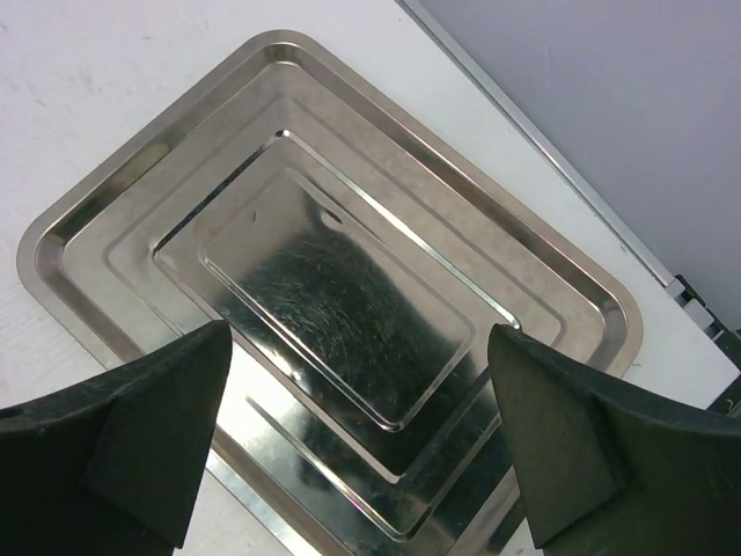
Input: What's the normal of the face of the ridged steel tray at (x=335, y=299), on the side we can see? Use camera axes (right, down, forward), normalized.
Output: (0.07, -0.25, -0.97)
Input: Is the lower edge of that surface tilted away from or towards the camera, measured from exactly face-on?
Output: towards
